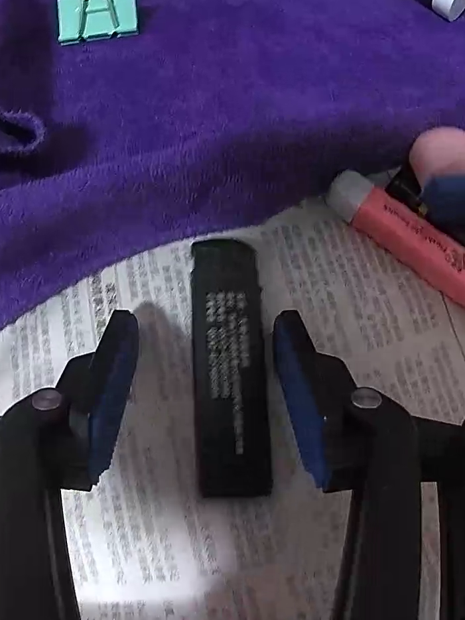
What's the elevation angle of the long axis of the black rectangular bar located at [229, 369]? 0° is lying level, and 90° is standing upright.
2 degrees
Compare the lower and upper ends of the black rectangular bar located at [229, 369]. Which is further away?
Upper
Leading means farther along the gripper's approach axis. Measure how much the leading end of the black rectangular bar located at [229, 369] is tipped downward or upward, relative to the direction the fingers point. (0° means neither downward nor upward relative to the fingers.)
45 degrees up
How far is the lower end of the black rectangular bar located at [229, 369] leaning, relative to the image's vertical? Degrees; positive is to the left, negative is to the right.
-3
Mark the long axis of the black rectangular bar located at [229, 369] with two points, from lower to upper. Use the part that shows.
[235, 499] and [221, 238]
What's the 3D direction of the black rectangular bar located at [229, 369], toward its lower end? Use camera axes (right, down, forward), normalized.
[0.06, 0.96, -0.29]
